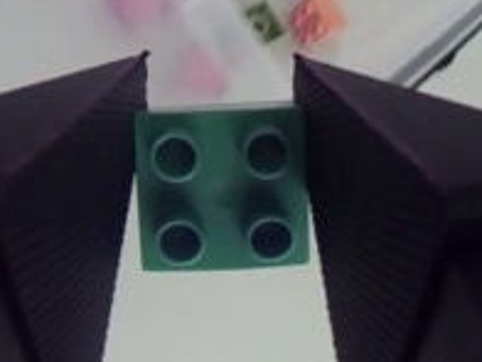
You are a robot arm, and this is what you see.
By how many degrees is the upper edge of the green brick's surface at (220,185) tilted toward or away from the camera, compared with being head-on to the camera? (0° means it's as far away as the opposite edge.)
Toward the camera by 17 degrees.
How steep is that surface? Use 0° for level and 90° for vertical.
30 degrees.
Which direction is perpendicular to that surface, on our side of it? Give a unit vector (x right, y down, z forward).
(0.04, 0.29, -0.96)
